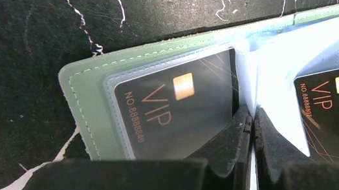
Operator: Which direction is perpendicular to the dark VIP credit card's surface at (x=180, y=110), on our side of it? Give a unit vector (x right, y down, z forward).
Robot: [0.25, 0.43, -0.87]
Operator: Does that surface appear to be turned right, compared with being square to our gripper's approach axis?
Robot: Yep
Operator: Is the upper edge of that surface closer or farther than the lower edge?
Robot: Closer
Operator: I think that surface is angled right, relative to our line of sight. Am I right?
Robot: Yep
